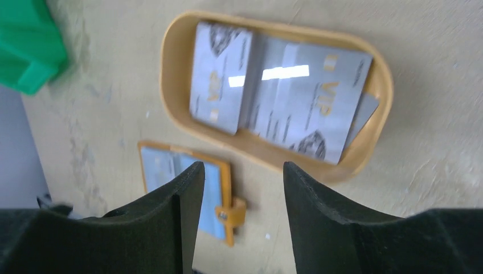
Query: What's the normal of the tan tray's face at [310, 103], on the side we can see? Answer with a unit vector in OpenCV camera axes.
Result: [-0.50, 0.26, -0.83]
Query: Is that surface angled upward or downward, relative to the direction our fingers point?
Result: upward
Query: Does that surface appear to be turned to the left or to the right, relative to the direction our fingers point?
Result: to the left
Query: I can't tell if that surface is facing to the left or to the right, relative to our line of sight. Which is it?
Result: to the left
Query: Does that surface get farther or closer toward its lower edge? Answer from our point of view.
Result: farther
